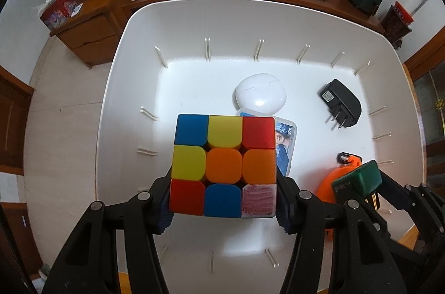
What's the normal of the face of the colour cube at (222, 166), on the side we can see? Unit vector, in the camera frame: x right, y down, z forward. x=-0.03, y=-0.17, z=-0.99
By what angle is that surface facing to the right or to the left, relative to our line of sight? Left by 2 degrees.
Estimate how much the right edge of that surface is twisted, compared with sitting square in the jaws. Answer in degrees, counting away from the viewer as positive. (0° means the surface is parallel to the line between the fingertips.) -2
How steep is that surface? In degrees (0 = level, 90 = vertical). 5 degrees.
